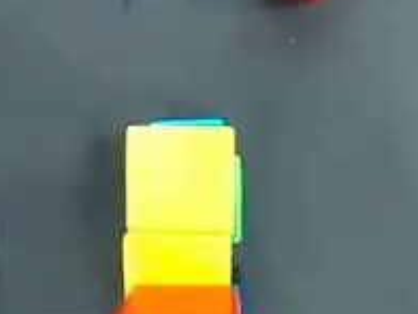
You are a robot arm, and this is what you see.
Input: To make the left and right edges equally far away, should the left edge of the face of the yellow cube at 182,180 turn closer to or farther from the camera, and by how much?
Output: turn it closer to the camera by 4°
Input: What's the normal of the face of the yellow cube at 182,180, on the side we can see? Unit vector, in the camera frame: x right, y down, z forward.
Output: x=0.00, y=-0.01, z=-1.00
